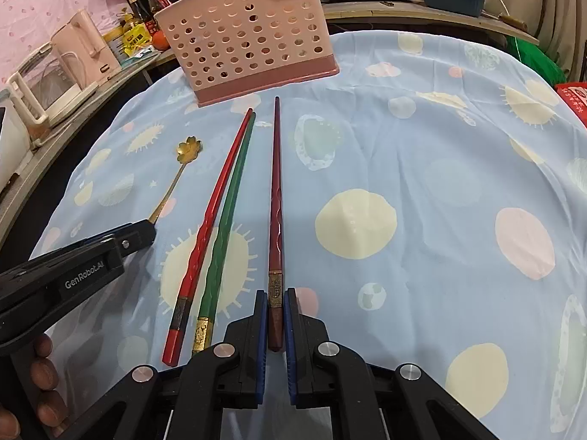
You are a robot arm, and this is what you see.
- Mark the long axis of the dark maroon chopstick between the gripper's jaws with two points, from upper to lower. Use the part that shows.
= (277, 96) and (275, 352)
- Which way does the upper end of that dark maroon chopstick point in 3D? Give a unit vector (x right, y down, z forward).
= x=-0.03, y=-0.77, z=0.64
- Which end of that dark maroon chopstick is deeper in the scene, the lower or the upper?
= Upper
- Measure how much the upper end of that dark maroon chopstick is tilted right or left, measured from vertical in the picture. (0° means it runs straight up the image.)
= Right by 1°
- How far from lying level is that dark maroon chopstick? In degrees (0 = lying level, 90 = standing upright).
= 2°
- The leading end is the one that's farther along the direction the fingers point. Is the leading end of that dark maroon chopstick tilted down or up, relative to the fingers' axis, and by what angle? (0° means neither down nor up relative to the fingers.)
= Up by 39°
